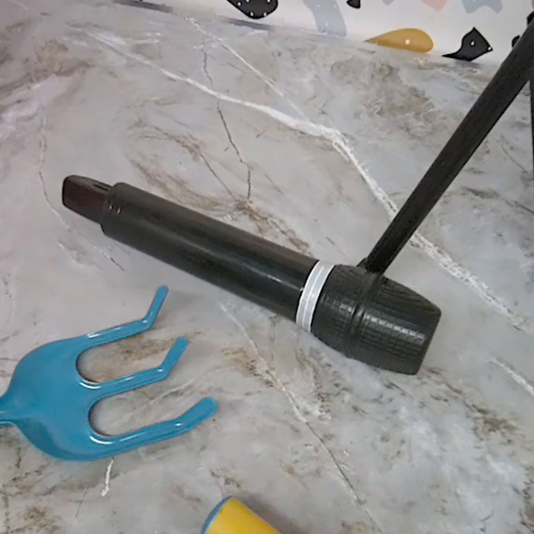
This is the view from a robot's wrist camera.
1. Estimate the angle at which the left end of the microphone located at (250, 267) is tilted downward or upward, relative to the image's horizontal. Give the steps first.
Ends: left (62, 183); right (428, 347)
Result: 24° up.
